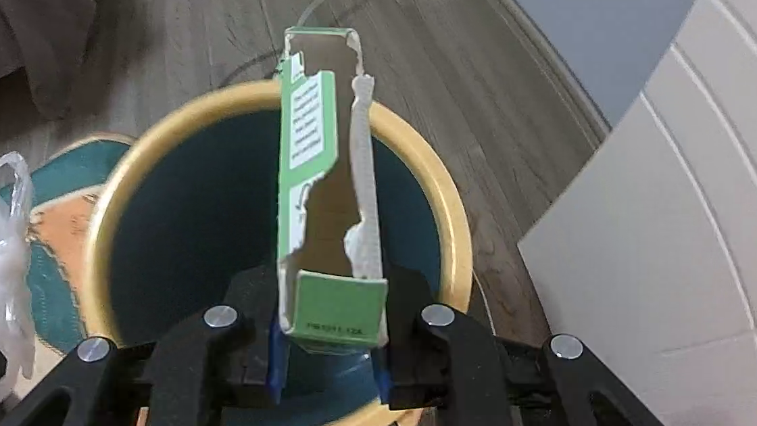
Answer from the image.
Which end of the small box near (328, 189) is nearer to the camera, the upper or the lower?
Lower.
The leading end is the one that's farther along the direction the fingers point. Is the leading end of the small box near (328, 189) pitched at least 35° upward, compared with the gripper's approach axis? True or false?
True.
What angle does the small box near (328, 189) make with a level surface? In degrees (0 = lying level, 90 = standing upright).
2°.
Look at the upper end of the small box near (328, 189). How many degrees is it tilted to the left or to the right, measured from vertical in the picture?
Left by 3°.
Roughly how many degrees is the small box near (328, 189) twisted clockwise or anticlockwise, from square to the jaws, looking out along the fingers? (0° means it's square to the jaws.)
Anticlockwise by 4°.
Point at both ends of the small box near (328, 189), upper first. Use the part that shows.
(319, 27) and (337, 351)
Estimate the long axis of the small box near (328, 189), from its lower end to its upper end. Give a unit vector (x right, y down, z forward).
x=-0.10, y=-0.94, z=0.32
